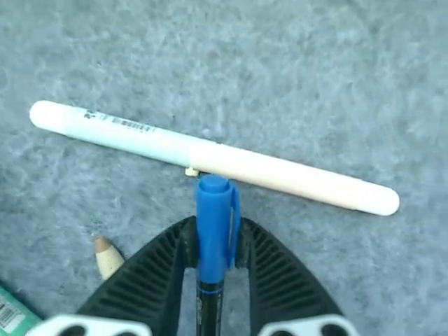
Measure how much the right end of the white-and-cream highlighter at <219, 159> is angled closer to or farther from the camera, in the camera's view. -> Closer to the camera by 4 degrees.
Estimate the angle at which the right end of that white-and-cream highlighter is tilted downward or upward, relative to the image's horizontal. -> Downward by 15 degrees.
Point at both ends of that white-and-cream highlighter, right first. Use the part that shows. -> <398, 207> and <30, 108>
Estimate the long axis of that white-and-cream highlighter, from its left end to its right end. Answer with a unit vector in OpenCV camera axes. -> x=0.97, y=0.26, z=-0.03
